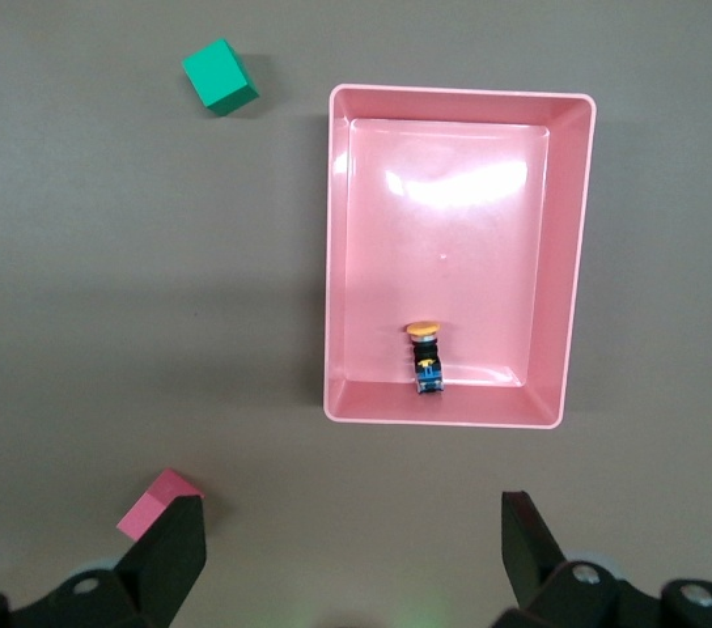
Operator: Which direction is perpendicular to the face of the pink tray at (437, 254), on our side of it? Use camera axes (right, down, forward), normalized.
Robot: x=-0.07, y=0.19, z=-0.98
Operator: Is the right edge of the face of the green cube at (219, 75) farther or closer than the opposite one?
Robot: Closer.
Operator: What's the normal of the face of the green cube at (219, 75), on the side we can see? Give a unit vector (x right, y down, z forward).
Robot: x=-0.08, y=0.21, z=-0.97
